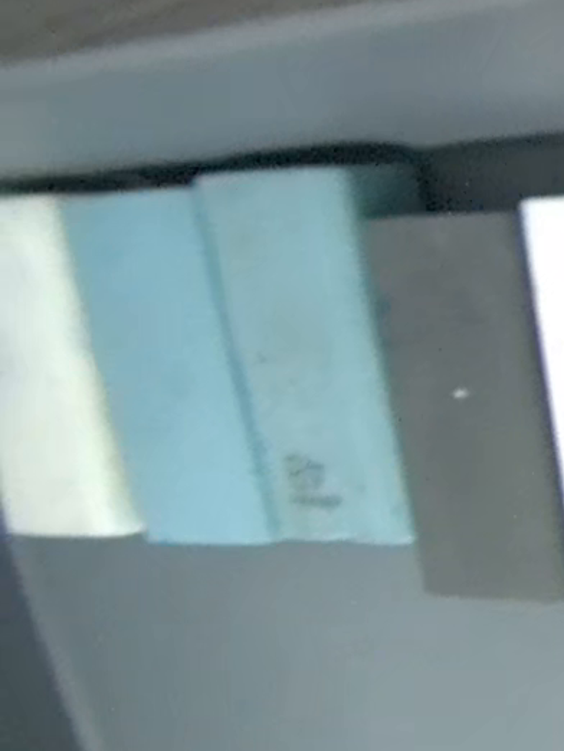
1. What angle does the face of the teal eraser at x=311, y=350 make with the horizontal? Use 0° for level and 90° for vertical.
3°.
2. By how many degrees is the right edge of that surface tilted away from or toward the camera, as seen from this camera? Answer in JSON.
{"direction": "toward", "degrees": 57}
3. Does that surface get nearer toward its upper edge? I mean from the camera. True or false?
True.
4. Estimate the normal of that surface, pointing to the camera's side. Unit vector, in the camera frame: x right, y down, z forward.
[-0.83, 0.22, -0.52]
